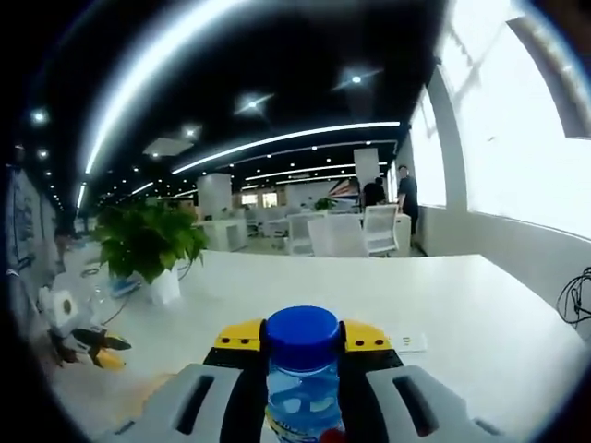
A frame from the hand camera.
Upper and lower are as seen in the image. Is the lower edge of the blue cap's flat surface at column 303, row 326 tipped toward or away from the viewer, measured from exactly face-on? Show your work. Normal (right, down, forward): (-0.02, -0.97, -0.25)
Result: toward the viewer
